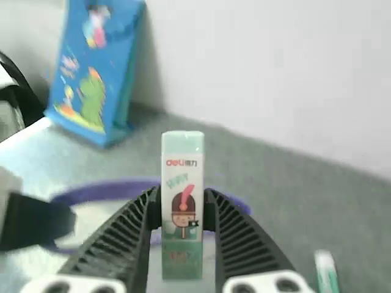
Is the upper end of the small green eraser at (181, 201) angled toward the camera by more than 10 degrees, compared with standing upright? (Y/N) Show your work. Ends: upper (181, 130); lower (181, 279)
Axis, lower to upper (right, down, forward): (0.01, -0.99, -0.14)
Up: (-0.11, -0.76, -0.65)
Result: N
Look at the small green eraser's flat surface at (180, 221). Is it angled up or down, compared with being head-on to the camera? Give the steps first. Normal (right, down, forward): (-0.13, 0.13, -0.98)
Result: down
